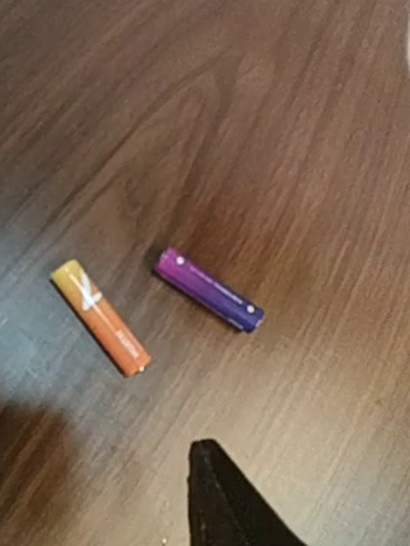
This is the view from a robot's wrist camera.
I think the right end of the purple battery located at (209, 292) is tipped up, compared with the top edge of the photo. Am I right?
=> no
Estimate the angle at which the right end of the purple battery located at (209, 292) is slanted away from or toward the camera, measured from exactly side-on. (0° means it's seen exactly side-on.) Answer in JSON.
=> {"direction": "away", "degrees": 11}
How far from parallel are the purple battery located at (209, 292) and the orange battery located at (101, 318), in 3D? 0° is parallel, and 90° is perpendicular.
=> 19 degrees
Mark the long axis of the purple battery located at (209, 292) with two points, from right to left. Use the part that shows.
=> (258, 326) and (159, 258)
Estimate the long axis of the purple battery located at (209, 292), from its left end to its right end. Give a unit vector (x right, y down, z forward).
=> x=0.81, y=0.56, z=0.16
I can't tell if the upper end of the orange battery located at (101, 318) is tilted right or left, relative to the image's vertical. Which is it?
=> left
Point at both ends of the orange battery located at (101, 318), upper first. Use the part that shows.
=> (61, 266) and (141, 371)
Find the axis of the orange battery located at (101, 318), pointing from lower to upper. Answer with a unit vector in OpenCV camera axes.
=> x=-0.62, y=-0.78, z=-0.04
